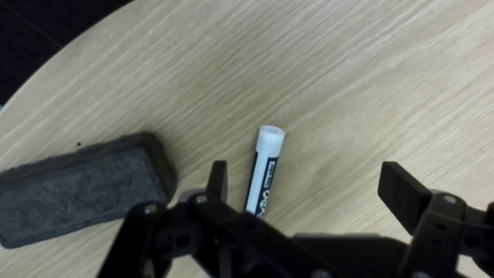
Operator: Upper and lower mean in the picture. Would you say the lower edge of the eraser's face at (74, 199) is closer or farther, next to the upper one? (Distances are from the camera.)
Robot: Farther
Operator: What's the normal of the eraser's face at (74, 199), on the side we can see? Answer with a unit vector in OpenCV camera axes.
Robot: (0.03, 0.31, -0.95)
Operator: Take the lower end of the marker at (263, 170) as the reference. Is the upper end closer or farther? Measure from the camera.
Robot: Closer
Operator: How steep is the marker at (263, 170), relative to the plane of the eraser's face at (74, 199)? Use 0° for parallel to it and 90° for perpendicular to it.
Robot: 1 degree
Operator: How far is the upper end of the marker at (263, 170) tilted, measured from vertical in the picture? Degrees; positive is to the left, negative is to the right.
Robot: -11
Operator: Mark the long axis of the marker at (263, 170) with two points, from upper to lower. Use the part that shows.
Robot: (272, 125) and (254, 216)
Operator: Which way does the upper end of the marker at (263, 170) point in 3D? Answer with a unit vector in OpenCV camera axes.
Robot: (0.17, -0.94, -0.29)
